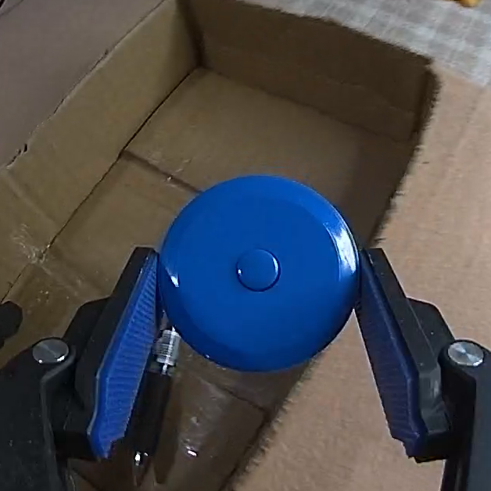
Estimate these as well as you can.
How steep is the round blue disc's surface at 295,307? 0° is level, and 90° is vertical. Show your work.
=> Normal (right, down, forward): [-0.05, -0.16, -0.99]
Up: [-0.13, -0.39, -0.91]
Result: 15 degrees
